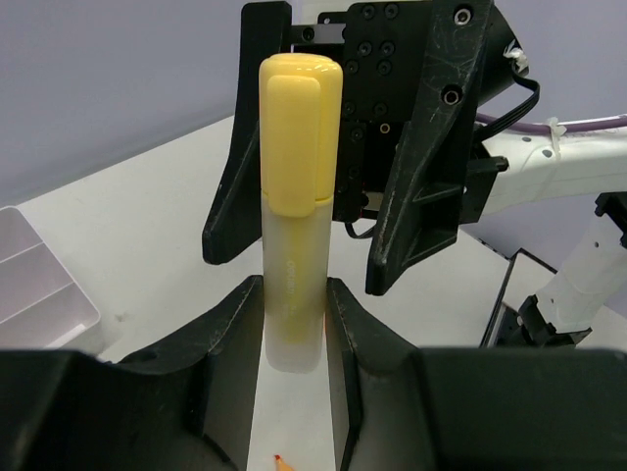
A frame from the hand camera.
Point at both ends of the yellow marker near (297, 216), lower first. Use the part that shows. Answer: (294, 371) and (300, 53)
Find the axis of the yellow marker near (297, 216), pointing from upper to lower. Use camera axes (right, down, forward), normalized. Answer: x=-0.04, y=0.85, z=0.52
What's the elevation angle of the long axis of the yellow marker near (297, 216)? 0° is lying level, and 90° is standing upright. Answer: 70 degrees
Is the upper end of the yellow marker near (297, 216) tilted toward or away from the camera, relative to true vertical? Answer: away
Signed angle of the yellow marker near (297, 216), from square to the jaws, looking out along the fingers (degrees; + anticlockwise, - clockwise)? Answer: -2
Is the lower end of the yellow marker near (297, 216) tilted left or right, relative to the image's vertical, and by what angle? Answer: 1 degree left
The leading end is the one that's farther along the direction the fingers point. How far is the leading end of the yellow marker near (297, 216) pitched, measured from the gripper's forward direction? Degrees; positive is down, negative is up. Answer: -72
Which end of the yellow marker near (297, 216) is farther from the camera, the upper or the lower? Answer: lower
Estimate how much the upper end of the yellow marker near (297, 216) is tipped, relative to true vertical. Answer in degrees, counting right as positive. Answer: -17
